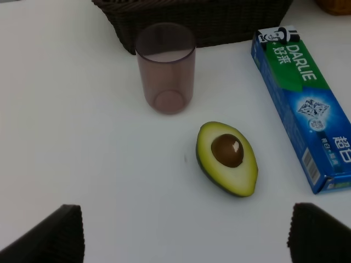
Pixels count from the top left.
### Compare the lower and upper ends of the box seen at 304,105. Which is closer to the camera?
the lower end

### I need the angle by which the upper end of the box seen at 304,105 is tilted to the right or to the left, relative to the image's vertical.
to the left by 23°

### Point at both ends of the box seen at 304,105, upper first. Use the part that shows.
270,24 and 340,190

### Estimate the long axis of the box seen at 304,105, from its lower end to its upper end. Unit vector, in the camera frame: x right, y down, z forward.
[-0.11, -0.83, 0.55]

